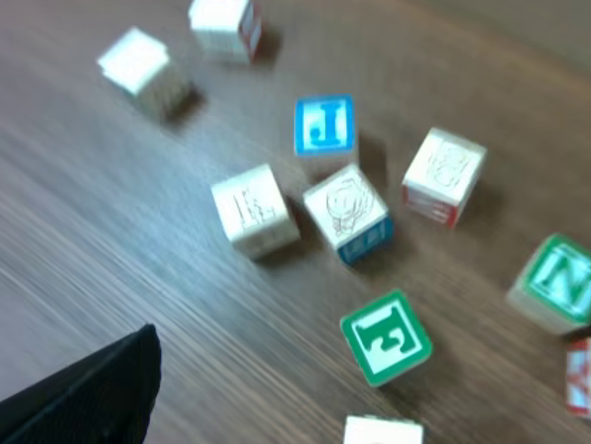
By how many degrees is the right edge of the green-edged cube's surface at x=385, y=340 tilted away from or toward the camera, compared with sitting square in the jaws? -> 4 degrees toward
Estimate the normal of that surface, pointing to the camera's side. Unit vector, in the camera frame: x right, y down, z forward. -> [-0.25, -0.31, -0.92]
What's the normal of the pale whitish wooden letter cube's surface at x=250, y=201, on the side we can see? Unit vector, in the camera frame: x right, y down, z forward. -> [-0.20, -0.29, -0.93]
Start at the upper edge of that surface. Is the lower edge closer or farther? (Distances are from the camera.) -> Closer
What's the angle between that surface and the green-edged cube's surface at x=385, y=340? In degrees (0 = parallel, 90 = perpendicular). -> 3 degrees
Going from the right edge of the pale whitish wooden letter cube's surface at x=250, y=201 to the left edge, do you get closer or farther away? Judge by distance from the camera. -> Farther away
